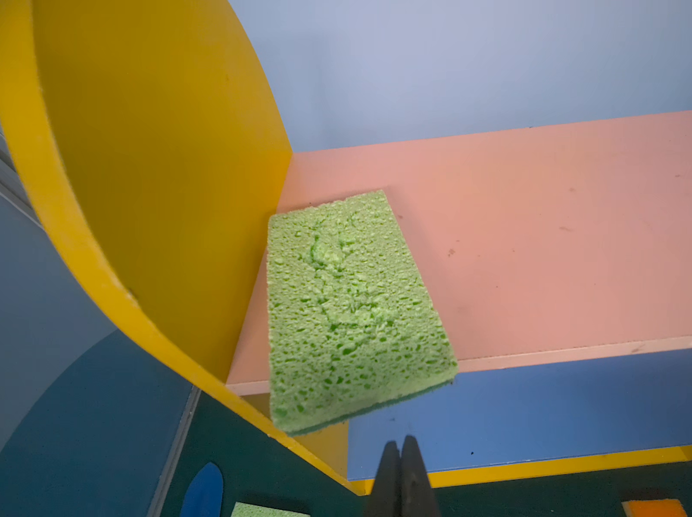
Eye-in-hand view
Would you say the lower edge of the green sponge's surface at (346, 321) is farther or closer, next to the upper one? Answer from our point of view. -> closer
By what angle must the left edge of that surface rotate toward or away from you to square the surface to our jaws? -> turn it 3 degrees toward me
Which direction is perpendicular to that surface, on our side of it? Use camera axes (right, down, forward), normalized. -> x=-0.17, y=-0.69, z=-0.70
